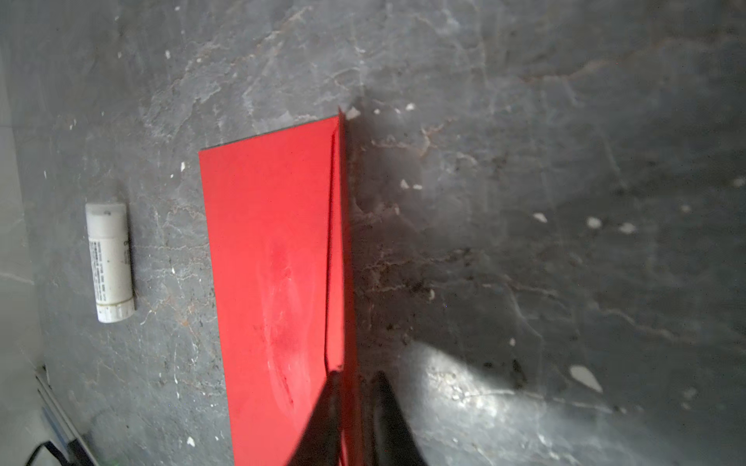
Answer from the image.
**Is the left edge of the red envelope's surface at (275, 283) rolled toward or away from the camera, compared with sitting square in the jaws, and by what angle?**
Away from the camera by 31 degrees

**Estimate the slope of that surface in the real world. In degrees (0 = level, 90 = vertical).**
1 degree

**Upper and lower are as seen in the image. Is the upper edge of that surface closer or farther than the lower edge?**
Closer

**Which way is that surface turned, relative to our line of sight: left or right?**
Left

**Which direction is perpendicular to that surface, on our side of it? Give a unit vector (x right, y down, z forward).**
[-0.45, 0.12, -0.89]

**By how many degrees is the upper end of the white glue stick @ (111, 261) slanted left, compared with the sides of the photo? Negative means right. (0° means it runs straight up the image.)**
3

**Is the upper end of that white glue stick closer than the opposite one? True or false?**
True

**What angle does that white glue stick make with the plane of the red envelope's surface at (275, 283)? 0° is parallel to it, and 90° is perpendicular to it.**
2 degrees

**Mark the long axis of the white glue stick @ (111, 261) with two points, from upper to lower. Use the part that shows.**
(108, 201) and (114, 322)

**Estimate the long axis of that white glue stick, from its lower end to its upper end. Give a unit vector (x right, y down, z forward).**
[0.10, -0.99, -0.14]

